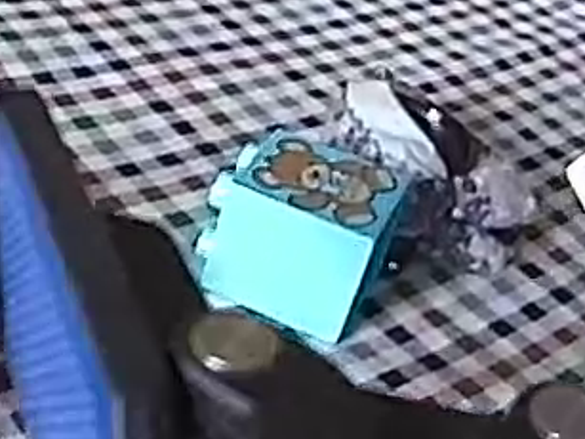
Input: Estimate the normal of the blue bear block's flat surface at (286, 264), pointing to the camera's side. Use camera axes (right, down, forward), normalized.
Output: (-0.34, 0.44, -0.83)
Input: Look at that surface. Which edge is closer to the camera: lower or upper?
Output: Upper
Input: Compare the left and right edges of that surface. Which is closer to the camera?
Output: Right
